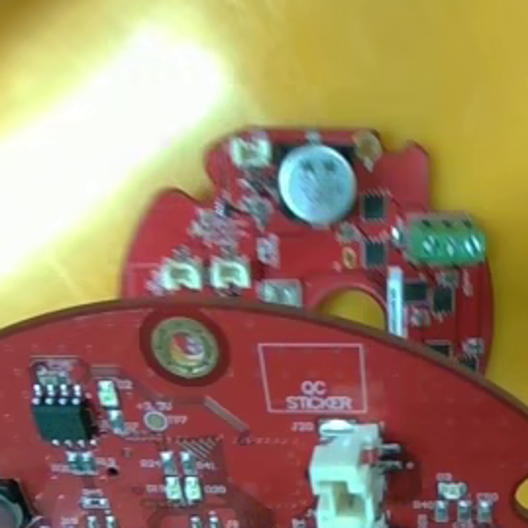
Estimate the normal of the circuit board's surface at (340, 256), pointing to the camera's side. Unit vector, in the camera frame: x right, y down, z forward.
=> [-0.01, 0.16, -0.99]
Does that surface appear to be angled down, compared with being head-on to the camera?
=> Yep
